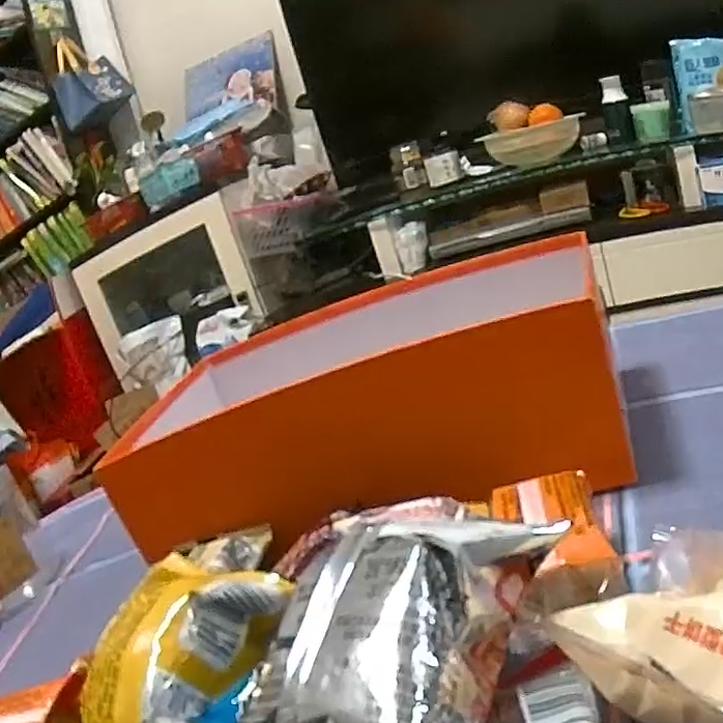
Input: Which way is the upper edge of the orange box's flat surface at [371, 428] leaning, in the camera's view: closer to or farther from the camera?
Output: Closer to the camera
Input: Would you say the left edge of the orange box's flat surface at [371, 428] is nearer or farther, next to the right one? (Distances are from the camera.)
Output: Farther
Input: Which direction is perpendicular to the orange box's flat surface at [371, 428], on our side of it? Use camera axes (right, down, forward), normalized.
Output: [-0.22, 0.33, -0.92]
